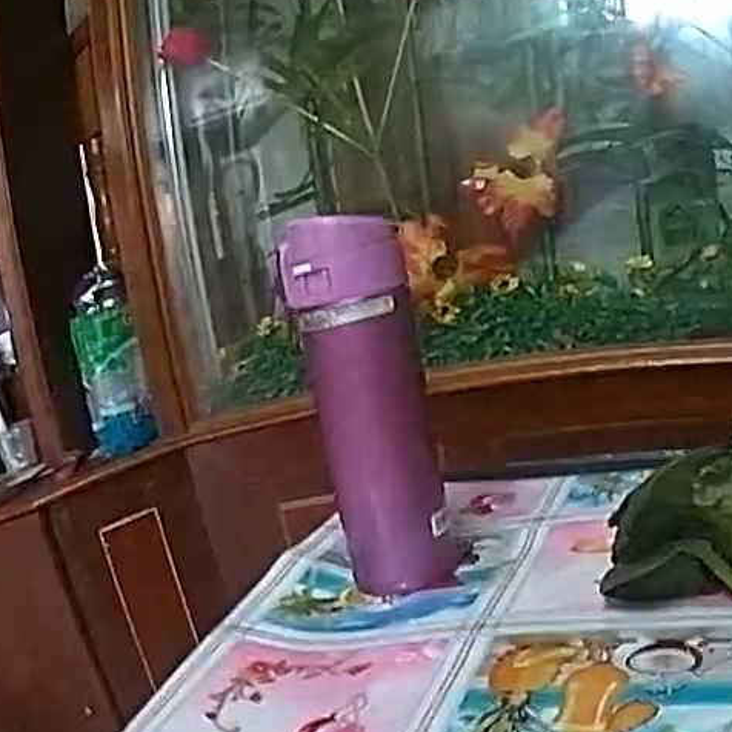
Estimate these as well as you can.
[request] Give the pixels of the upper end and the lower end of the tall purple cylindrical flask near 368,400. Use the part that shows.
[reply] 336,208 and 408,593
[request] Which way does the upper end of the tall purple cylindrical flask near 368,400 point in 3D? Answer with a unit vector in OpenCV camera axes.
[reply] x=-0.20, y=-0.97, z=-0.14
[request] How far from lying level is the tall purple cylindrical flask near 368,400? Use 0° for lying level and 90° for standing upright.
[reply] 89 degrees.
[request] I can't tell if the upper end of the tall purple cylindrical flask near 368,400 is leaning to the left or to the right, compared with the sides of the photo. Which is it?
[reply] To the left.
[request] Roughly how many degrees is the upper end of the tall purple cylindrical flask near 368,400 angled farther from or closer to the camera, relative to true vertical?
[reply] Closer to the camera by 1 degree.
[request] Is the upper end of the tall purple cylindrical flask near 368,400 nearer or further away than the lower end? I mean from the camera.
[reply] Nearer.
